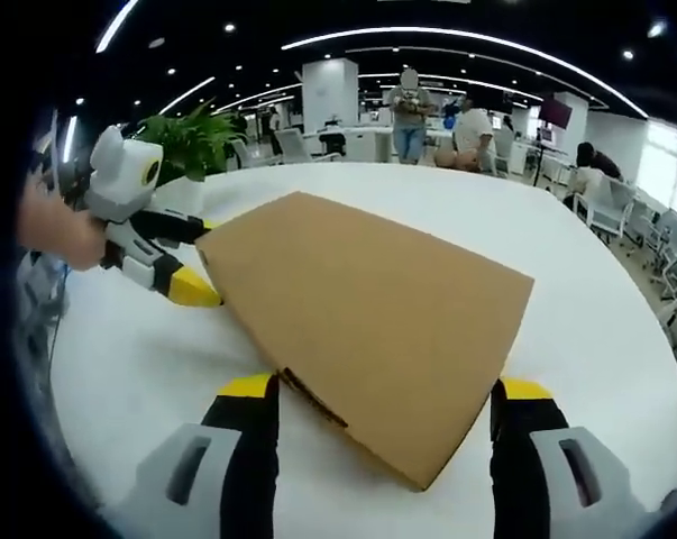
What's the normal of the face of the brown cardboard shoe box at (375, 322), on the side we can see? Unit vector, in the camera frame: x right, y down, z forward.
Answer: x=-0.15, y=-0.78, z=-0.61
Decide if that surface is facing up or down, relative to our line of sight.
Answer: Up.
